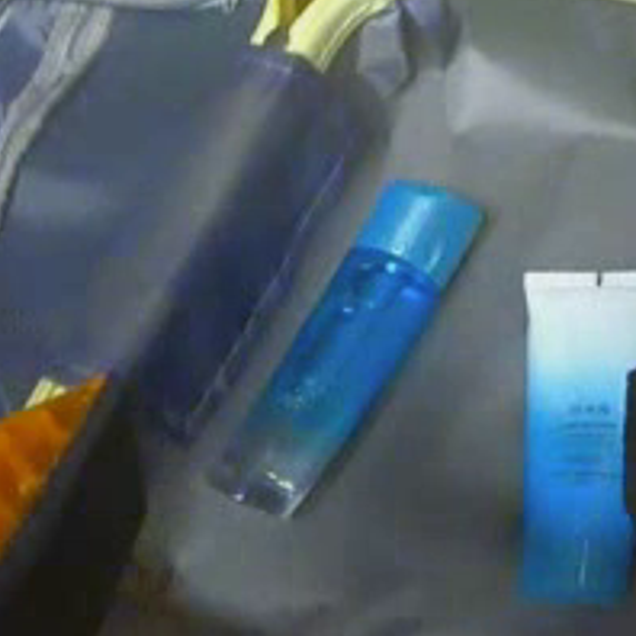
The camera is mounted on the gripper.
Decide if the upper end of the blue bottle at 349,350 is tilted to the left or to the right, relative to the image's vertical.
Right

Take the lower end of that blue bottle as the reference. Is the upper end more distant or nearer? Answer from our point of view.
More distant

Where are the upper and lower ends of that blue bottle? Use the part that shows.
443,190 and 249,507

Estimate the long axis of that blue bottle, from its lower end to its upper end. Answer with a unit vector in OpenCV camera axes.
(0.47, -0.87, 0.16)

